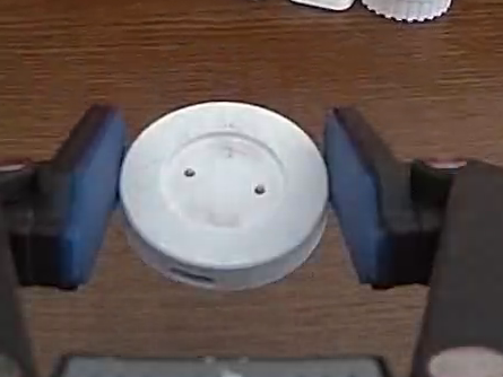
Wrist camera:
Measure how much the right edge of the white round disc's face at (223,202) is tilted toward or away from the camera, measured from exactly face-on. toward by 1°
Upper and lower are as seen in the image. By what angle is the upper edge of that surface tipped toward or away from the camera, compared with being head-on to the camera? away by 31°
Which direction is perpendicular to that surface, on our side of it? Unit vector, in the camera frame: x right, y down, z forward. (0.01, -0.53, -0.85)
